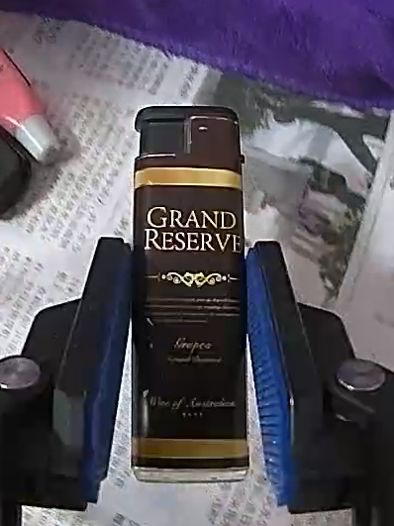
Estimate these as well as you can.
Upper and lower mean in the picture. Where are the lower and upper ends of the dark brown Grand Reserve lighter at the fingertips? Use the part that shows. column 195, row 482 and column 184, row 107
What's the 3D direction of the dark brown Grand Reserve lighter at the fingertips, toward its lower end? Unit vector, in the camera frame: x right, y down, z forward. [0.03, 0.98, -0.17]
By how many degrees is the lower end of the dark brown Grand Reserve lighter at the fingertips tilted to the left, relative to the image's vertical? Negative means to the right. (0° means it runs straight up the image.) -2
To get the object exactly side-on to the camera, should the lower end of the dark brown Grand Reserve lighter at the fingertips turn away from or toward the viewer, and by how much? Turn it away from the viewer by 8 deg
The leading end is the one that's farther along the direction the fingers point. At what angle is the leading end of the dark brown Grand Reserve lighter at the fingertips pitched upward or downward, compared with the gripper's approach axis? Upward by 50 deg
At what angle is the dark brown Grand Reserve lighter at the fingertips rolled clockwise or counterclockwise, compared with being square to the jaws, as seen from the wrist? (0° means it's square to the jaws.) Counterclockwise by 2 deg
